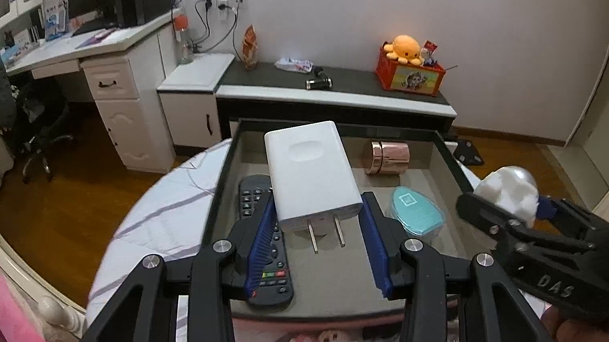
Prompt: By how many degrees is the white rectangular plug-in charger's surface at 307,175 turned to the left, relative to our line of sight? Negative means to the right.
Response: 4

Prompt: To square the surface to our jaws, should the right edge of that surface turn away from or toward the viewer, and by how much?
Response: Turn it away from the viewer by 3°

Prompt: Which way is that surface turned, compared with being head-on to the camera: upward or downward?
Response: Up

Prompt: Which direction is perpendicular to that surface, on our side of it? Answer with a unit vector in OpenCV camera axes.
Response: (-0.07, -0.53, -0.85)

